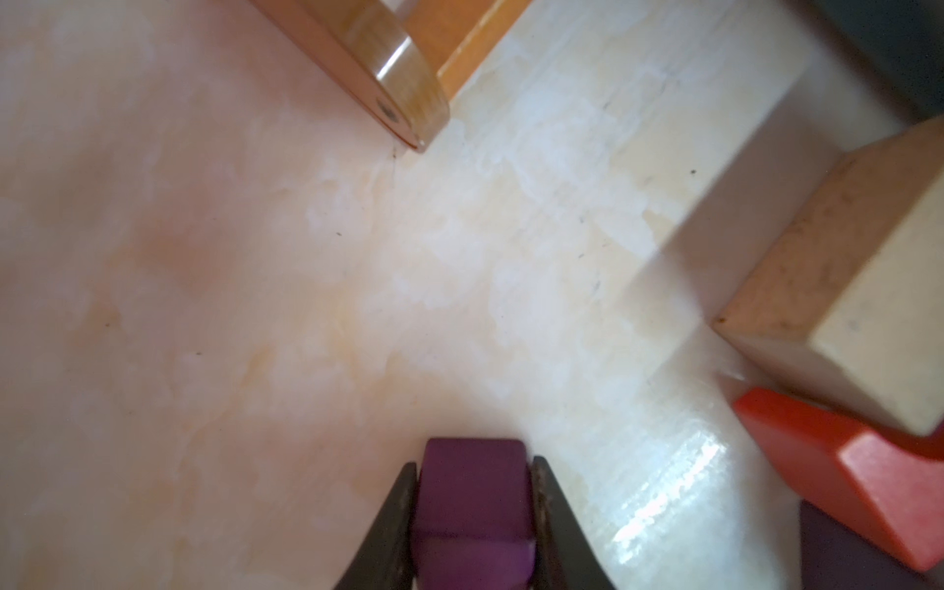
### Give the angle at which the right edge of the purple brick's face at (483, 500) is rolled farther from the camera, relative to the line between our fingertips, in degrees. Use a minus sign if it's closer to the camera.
-3

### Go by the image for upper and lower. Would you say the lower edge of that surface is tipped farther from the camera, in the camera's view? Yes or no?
no

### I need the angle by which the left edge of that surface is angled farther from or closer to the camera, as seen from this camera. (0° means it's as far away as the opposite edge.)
1 deg farther from the camera

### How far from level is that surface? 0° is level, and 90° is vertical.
61 deg

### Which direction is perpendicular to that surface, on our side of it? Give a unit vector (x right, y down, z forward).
(-0.04, -0.88, -0.48)

